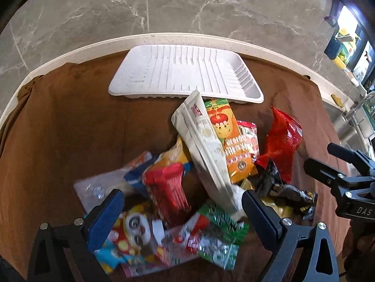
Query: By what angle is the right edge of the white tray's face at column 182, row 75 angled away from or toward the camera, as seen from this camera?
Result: 7 degrees away.
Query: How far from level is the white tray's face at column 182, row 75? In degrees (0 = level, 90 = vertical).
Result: 1 degree.
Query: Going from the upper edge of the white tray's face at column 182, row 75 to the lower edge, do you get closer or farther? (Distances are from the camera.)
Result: Closer.
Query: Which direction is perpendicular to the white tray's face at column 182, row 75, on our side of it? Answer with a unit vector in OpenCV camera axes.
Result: (0.09, -0.49, -0.87)
